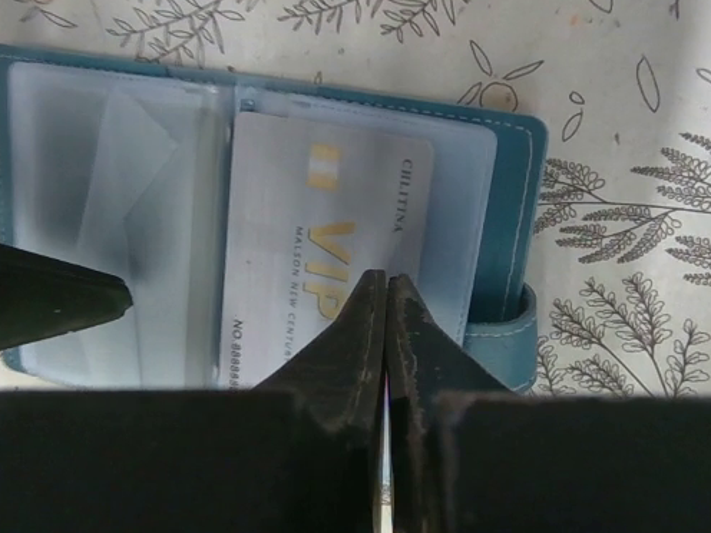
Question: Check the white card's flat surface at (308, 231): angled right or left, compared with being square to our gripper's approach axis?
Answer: left

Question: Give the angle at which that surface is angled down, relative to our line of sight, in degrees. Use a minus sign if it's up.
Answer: 12

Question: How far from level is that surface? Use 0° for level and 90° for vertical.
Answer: 4 degrees

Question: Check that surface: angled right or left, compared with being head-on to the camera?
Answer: left

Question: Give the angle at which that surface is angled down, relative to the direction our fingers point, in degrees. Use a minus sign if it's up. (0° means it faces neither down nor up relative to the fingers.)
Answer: -40

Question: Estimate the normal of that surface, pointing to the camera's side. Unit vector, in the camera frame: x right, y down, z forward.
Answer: (-0.32, 0.25, -0.91)

